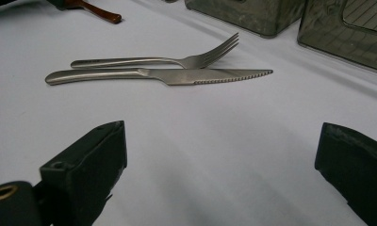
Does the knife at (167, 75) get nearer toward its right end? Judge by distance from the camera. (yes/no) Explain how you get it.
Ends: right (272, 76); left (44, 74)
Axis, left to right (right, down, forward): x=0.97, y=0.05, z=-0.23
Result: Yes.
